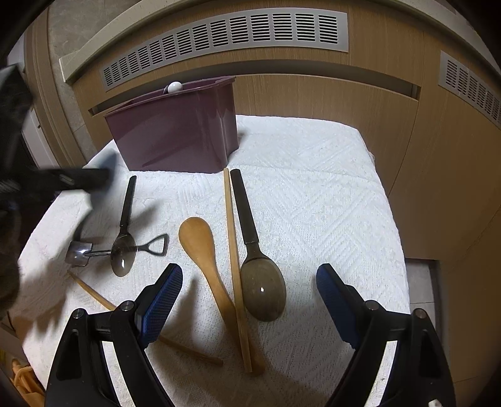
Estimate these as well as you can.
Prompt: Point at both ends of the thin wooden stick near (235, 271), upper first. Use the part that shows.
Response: (225, 167) and (249, 372)

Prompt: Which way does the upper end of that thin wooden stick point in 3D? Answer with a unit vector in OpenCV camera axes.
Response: [-0.14, -0.68, 0.72]

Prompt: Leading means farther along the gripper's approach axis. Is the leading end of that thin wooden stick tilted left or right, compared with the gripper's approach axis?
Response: left

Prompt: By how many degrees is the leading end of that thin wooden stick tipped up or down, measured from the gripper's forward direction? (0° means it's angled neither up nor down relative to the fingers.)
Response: up by 31 degrees

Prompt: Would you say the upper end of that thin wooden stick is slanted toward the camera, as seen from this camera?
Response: no

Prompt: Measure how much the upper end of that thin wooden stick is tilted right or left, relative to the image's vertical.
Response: left by 7 degrees

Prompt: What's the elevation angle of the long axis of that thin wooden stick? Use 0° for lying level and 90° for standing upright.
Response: 1 degree

